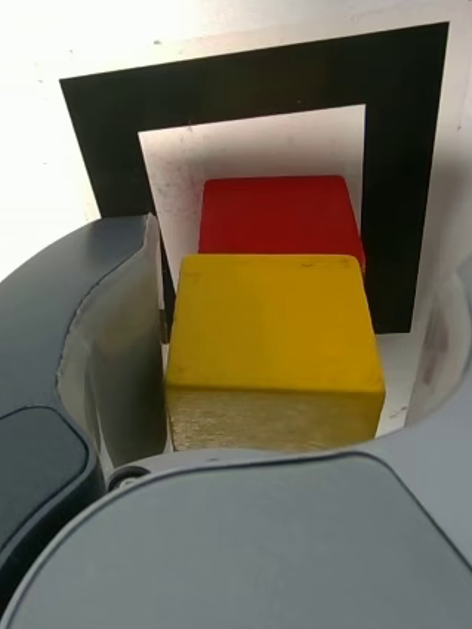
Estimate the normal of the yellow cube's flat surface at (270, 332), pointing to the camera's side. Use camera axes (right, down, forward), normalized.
(-0.04, -0.65, -0.76)
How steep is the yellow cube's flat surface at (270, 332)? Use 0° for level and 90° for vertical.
86 degrees.
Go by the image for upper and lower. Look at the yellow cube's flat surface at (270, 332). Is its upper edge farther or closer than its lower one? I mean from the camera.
Farther.
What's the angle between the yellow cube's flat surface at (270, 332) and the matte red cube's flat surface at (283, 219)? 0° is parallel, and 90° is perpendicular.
3 degrees.
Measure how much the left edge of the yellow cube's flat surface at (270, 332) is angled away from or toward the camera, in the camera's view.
0 degrees.
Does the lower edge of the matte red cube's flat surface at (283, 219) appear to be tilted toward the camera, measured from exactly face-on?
Yep.
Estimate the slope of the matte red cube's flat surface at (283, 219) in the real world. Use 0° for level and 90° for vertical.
89 degrees.
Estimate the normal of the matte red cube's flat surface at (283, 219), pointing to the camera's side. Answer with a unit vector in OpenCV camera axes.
(-0.03, -0.70, -0.72)
